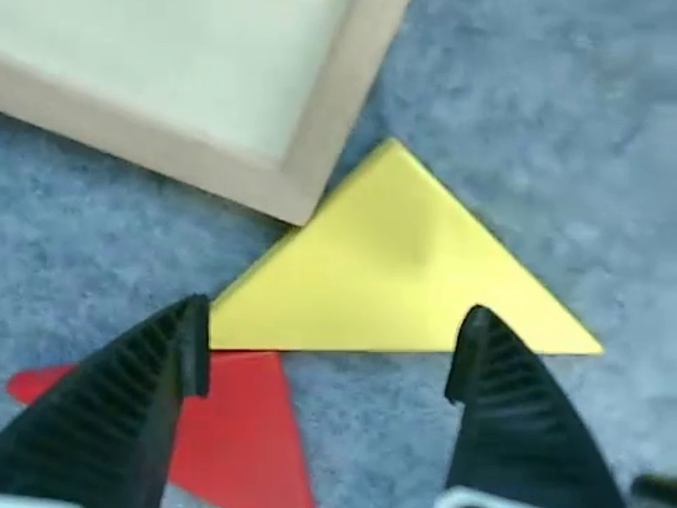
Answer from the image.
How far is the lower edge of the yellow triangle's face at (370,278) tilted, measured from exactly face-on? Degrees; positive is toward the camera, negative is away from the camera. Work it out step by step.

Normal (right, down, forward): [0.08, 0.43, -0.90]
Result: -28

